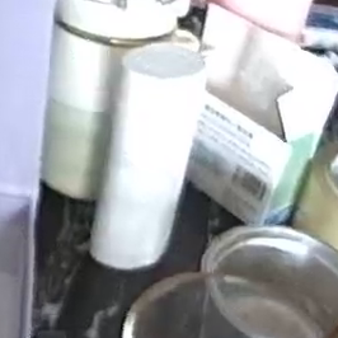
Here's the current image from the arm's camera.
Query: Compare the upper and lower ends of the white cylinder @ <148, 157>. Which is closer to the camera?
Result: The upper end
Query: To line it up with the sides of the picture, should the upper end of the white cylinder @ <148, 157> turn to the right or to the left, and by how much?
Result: Turn it 13° to the left
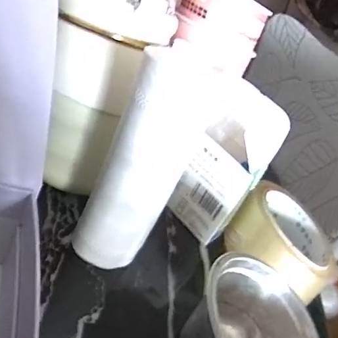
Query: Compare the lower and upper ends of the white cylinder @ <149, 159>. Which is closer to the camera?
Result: The upper end
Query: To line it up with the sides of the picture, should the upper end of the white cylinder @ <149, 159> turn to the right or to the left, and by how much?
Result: Turn it 26° to the left
